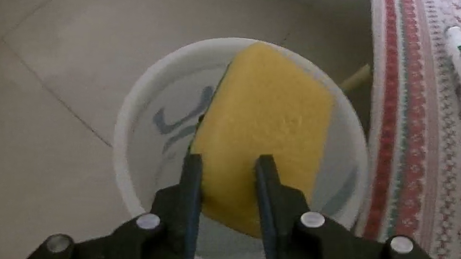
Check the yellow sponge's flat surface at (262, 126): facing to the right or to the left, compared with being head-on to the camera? to the right
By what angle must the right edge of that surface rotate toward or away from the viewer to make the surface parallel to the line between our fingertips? turn it toward the viewer by 23°
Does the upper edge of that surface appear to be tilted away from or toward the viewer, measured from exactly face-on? away from the viewer
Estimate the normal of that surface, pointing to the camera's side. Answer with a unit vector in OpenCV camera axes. x=0.41, y=-0.23, z=-0.88
